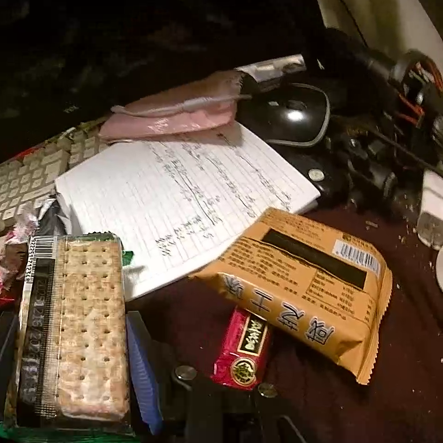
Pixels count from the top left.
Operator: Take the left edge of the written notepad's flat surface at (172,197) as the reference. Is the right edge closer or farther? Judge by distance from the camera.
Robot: closer
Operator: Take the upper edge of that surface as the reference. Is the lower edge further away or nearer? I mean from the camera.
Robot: nearer
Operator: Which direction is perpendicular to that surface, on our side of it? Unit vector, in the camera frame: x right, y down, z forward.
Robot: x=-0.12, y=-0.55, z=-0.83
